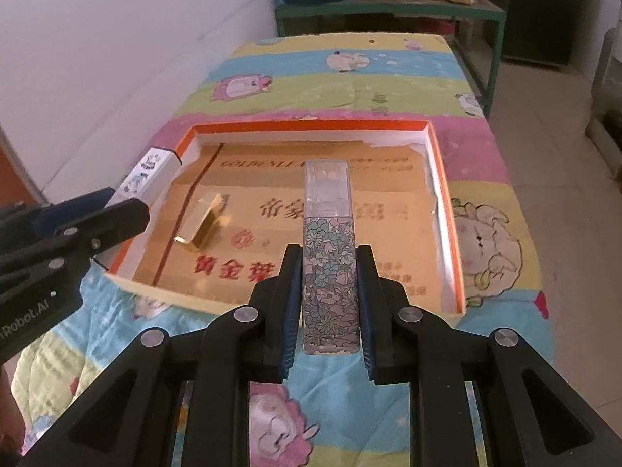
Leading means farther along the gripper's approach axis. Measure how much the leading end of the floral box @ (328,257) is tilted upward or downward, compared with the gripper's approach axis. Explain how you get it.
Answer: Ends: upper (324,159); lower (332,354)
Axis, lower to upper (right, down, forward): [-0.01, -0.90, 0.44]
Fingers: [0.06, -0.44, 0.90]
Result: 38° upward.
